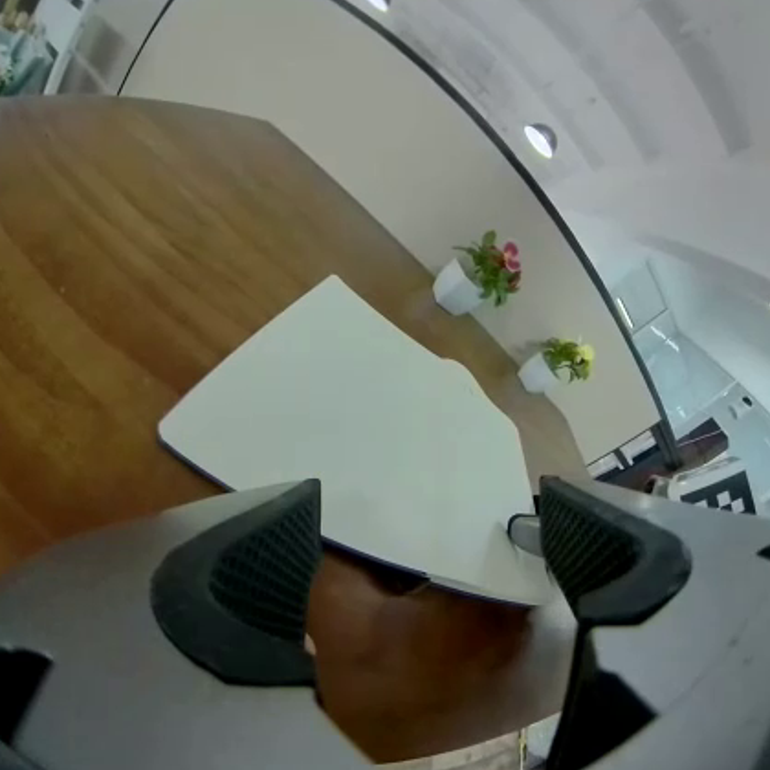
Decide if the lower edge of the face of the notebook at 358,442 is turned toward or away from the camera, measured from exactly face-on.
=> toward the camera
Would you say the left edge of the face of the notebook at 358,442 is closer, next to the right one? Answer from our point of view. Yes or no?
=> yes
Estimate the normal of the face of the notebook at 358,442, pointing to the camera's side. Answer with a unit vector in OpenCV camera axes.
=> [0.59, -0.54, -0.60]
